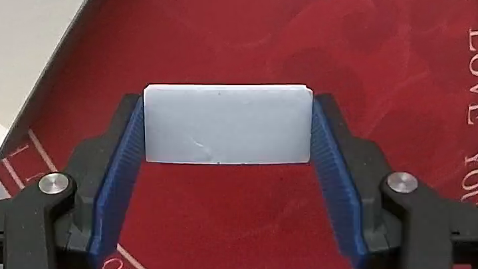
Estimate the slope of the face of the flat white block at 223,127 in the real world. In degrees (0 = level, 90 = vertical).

9°.

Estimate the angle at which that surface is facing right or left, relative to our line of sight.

Left by 3°.

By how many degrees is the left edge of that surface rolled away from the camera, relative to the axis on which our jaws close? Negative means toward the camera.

3

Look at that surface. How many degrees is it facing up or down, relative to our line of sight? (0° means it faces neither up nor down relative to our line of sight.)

Down by 14°.

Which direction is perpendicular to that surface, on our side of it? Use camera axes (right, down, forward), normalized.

[-0.01, 0.26, -0.97]

